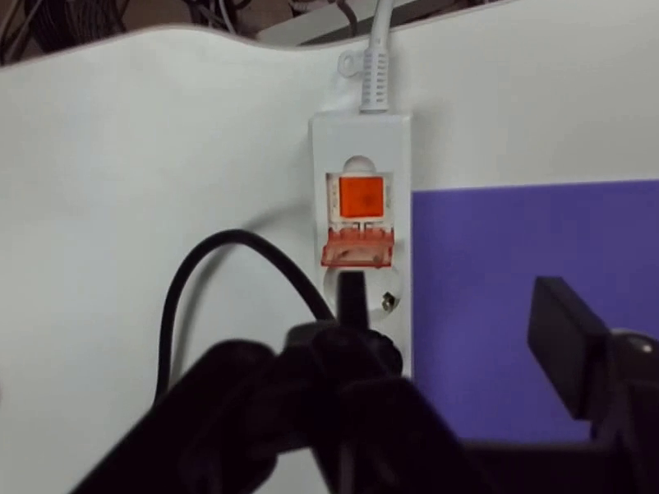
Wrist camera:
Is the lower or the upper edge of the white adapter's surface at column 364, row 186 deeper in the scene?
lower
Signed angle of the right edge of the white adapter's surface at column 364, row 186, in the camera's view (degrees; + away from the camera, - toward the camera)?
-4
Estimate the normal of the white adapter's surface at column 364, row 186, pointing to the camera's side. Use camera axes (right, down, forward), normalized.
(-0.12, 0.25, -0.96)
